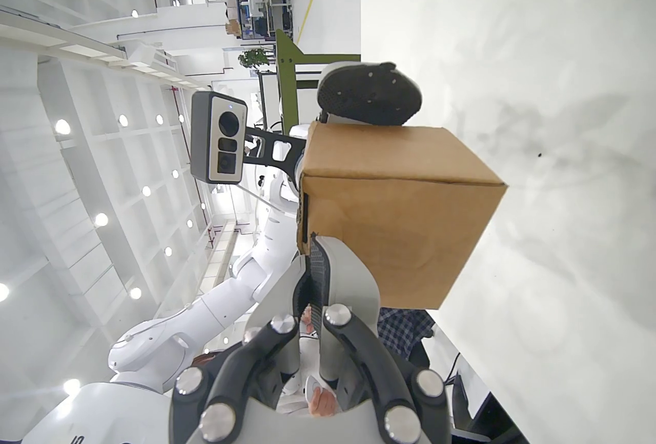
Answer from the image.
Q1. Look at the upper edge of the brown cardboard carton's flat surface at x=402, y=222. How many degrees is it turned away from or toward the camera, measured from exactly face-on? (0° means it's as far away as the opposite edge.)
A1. 29 degrees toward the camera

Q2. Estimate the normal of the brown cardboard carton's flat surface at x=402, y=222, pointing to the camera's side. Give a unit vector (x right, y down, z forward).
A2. [-0.05, 0.47, -0.88]

